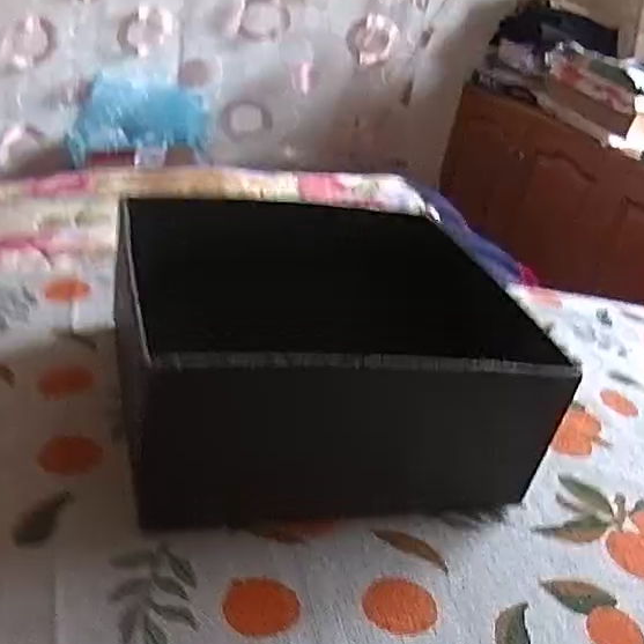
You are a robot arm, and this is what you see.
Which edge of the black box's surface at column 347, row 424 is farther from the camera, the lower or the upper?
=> the lower edge
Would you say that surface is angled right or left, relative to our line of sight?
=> right
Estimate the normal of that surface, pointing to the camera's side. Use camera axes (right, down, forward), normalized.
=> x=0.27, y=0.50, z=-0.82
